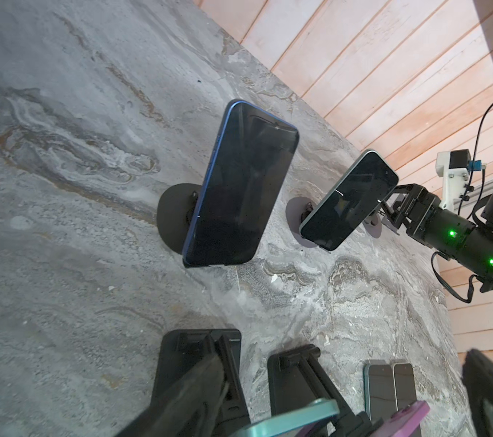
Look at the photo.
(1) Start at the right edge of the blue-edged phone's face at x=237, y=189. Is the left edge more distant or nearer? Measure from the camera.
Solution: Nearer
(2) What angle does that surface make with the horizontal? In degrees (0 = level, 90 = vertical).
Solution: 50°
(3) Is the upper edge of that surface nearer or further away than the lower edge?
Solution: Nearer
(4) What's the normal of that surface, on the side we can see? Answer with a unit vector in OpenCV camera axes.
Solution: (0.37, 0.48, -0.80)
